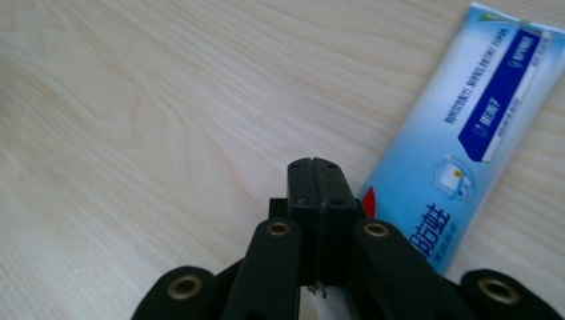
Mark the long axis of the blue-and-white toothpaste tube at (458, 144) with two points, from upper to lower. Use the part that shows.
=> (535, 11) and (397, 249)
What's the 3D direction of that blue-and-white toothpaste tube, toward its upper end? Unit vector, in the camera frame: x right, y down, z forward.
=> [0.57, -0.80, 0.18]
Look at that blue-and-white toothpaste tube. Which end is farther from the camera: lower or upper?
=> Upper.
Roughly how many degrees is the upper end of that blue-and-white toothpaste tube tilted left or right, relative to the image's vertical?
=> 30° right.
